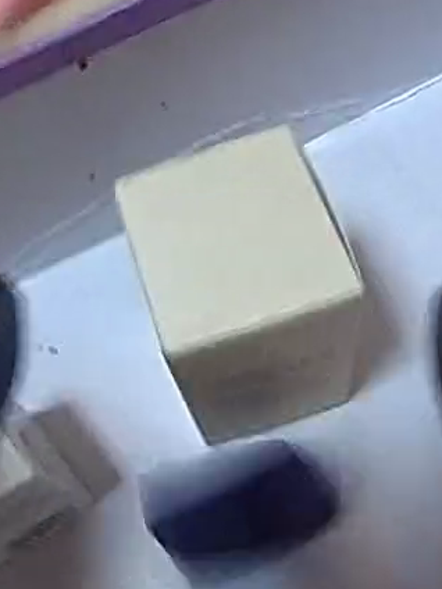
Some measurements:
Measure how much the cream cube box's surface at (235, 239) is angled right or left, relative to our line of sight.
Left by 4°

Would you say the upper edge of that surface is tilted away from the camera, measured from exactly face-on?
Yes

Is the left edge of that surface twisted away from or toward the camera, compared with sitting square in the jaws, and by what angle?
Away by 4°

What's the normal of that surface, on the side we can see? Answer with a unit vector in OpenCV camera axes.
[-0.08, -0.33, -0.94]

